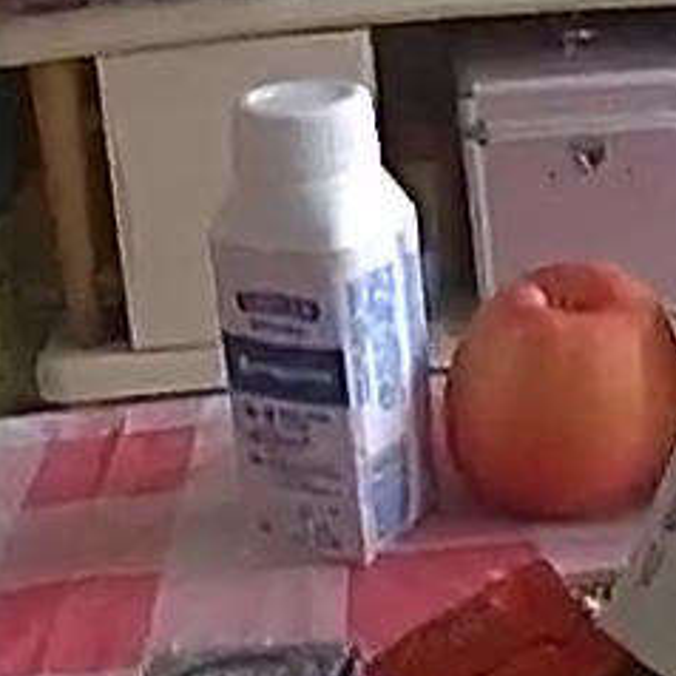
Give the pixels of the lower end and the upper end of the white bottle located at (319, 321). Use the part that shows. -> (333, 562) and (304, 81)
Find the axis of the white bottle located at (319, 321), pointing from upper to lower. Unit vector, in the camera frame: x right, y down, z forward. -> [0.05, 0.96, 0.29]
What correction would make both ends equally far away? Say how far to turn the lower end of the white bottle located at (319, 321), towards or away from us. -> Turn it 16 deg towards us
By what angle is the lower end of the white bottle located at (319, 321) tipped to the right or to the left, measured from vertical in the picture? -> 3 deg right
